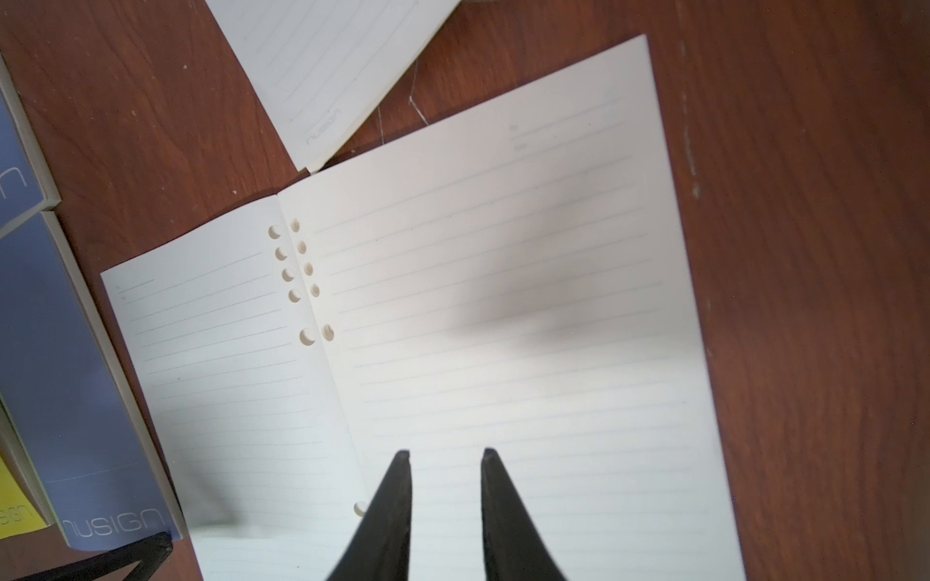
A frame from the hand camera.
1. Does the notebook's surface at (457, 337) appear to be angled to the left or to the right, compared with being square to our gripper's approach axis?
Left.
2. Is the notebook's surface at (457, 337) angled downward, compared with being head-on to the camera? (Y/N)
Y
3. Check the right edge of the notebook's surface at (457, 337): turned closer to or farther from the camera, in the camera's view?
Closer.
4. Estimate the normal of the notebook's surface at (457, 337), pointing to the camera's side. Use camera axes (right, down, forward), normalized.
[-0.24, 0.20, -0.95]
